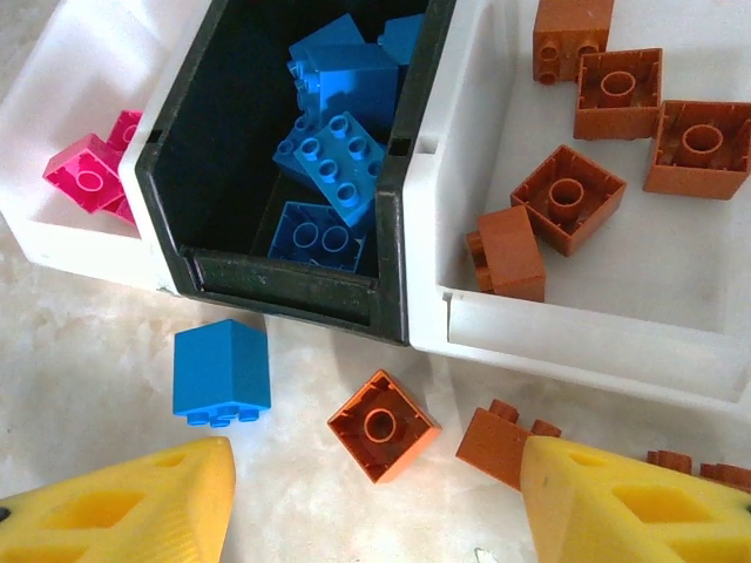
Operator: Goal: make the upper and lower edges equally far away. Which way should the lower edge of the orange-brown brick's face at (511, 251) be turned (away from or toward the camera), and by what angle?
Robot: Turn it away from the camera by 23°.
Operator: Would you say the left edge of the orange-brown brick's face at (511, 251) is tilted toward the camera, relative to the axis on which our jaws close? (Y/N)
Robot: N
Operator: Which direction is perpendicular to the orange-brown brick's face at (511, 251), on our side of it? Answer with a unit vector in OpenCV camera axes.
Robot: x=-0.31, y=-0.33, z=-0.89
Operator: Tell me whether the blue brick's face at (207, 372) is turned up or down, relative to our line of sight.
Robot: Up.
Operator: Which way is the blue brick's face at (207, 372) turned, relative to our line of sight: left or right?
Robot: Left.
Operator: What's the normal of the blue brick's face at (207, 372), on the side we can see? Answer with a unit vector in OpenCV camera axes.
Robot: x=-0.33, y=-0.35, z=-0.88
